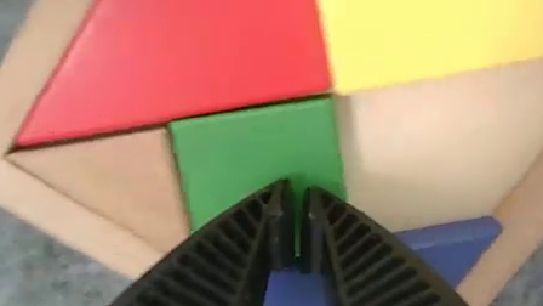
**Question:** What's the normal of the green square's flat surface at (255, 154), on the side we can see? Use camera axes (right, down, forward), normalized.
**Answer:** (-0.02, 0.31, -0.95)

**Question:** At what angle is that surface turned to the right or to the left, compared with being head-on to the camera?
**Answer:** left by 3 degrees

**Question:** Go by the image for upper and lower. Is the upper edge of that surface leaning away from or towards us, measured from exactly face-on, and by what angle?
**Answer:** towards by 18 degrees

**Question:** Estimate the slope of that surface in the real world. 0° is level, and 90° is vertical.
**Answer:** 1 degree

